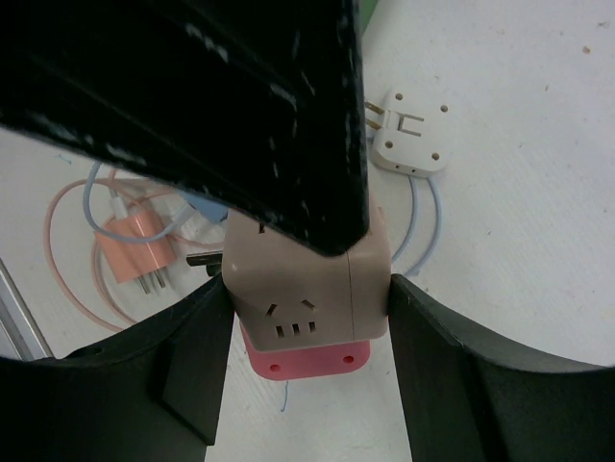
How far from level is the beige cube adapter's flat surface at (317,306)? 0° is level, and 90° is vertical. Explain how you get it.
Normal (right, down, forward): x=0.05, y=0.65, z=-0.76
Up: x=-0.04, y=-0.13, z=-0.99
Result: 48°.
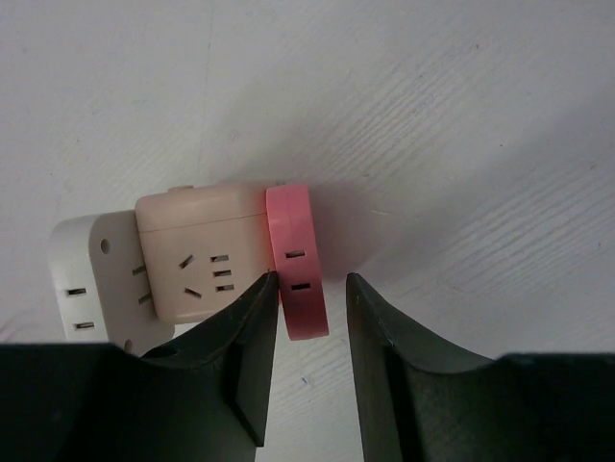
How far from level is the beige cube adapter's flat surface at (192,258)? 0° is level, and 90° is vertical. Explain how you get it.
Normal (right, down, forward): x=-0.16, y=0.17, z=-0.97
Up: x=-0.33, y=0.16, z=-0.93
Result: 10°.
